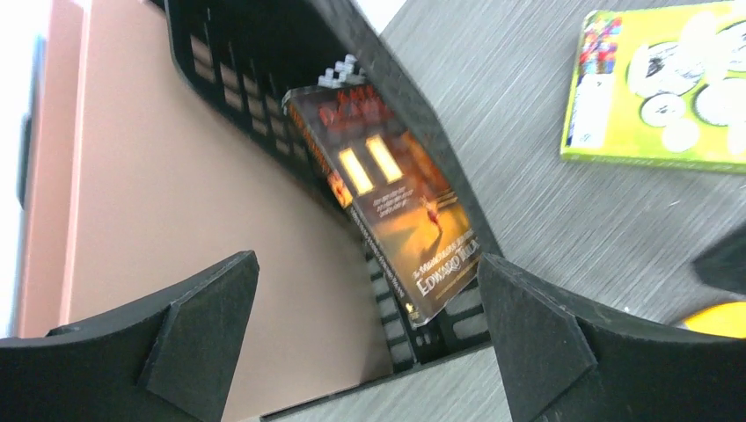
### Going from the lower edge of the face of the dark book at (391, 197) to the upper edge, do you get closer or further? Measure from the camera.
Further.

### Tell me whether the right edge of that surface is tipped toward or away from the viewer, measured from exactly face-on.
Away.

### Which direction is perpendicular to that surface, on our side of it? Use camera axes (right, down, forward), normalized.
x=0.55, y=-0.40, z=-0.73

